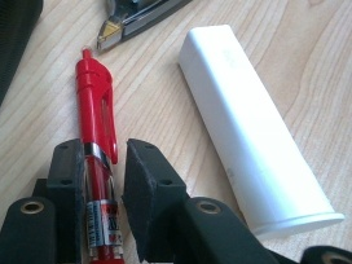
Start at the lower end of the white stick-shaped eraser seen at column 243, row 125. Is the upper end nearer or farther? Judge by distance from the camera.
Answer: farther
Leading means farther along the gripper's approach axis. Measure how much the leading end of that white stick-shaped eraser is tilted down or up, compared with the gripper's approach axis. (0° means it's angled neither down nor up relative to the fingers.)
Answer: 47 degrees up
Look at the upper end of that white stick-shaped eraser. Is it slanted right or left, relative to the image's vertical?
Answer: left
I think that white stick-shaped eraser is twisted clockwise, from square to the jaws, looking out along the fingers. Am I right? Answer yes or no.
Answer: no
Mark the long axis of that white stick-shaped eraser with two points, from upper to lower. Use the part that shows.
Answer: column 197, row 26 and column 294, row 233
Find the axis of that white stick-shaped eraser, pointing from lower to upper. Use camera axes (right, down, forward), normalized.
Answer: x=-0.29, y=-0.86, z=0.43
